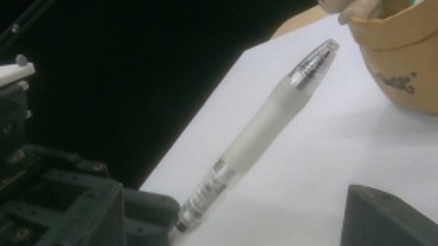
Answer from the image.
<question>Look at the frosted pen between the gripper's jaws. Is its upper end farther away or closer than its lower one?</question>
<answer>closer</answer>
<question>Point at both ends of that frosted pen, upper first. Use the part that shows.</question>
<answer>337,43 and 176,229</answer>
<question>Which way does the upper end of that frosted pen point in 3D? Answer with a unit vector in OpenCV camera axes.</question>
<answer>[0.54, -0.71, -0.44]</answer>
